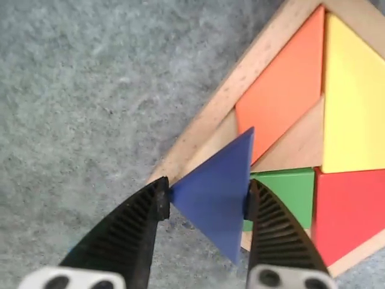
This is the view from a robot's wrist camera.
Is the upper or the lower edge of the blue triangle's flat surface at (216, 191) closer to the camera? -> upper
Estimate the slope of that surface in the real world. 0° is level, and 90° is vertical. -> 13°
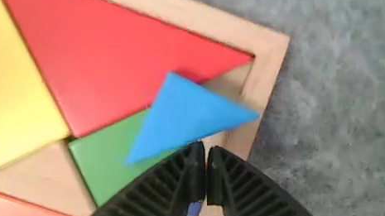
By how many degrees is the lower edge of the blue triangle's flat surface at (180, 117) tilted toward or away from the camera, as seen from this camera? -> away by 8°
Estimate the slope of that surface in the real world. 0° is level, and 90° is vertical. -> 12°
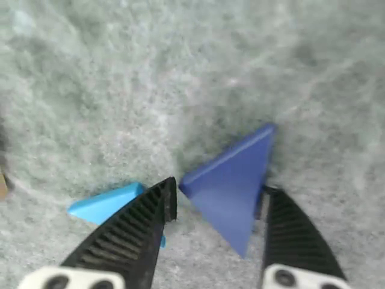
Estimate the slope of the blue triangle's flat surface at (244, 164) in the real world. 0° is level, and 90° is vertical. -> 9°
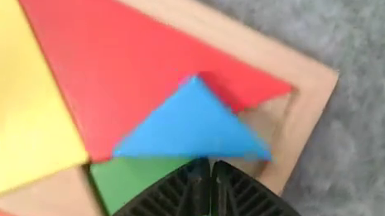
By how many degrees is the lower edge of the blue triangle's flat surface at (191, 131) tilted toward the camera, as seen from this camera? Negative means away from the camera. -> -17
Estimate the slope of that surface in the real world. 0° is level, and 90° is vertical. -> 4°
